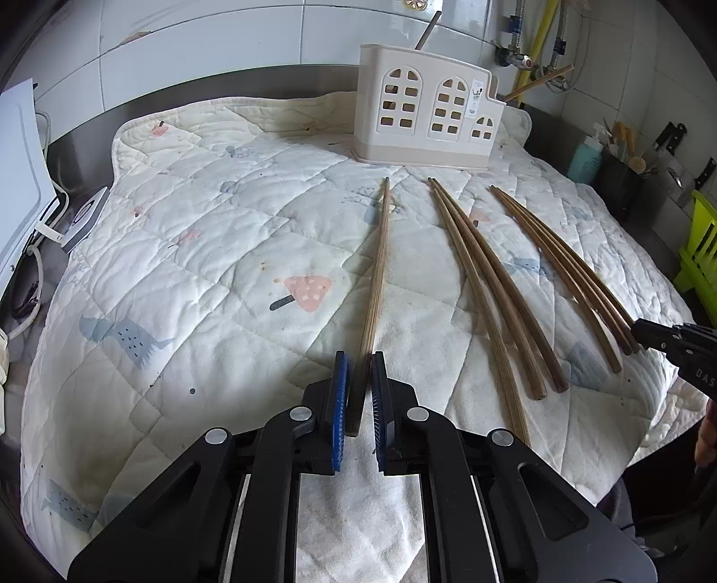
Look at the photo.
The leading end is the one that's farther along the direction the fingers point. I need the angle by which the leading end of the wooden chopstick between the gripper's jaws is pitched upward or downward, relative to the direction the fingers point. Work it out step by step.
Ends: upper (391, 177); lower (351, 436)
Axis, lower to upper (right, down, forward): x=0.15, y=-0.72, z=0.68
Fingers: x=0.00, y=-0.27, z=0.96
Result: 31 degrees upward
